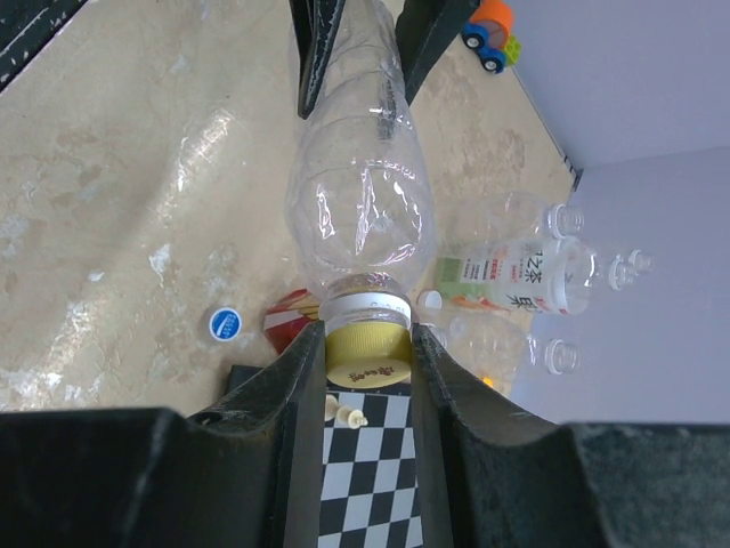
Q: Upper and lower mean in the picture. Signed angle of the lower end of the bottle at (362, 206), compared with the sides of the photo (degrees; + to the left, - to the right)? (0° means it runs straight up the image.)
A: 0
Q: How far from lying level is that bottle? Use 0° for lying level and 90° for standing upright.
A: 18 degrees
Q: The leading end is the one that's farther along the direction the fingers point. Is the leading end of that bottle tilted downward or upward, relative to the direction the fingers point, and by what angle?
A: 17 degrees up
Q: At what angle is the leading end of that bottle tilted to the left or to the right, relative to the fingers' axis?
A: 0 degrees
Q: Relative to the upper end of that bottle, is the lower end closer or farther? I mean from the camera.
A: closer
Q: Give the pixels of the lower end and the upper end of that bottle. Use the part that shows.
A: (362, 387) and (363, 0)
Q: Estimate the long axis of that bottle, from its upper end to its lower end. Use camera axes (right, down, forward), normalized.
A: [0.00, 0.92, -0.40]
